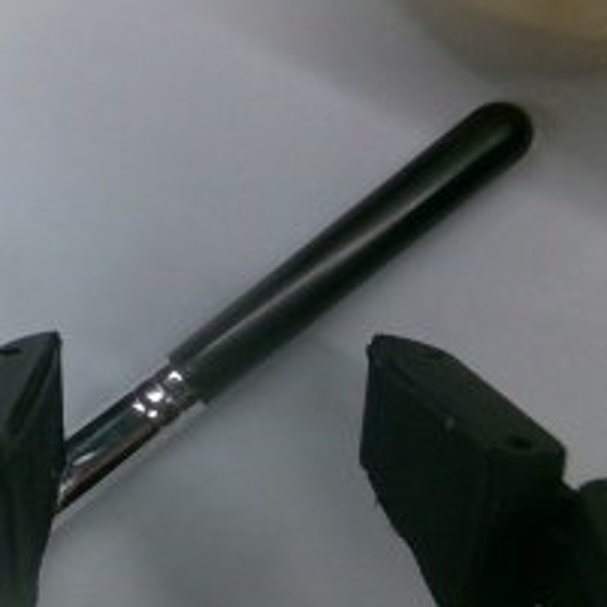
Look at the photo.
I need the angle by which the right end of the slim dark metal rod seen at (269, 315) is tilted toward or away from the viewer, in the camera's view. Away by 3°.
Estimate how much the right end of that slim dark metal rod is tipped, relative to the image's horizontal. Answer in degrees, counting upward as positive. 37
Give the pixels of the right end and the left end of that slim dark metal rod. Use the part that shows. (528, 117) and (44, 488)
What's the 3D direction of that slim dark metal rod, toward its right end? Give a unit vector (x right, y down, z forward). (0.79, -0.61, 0.09)
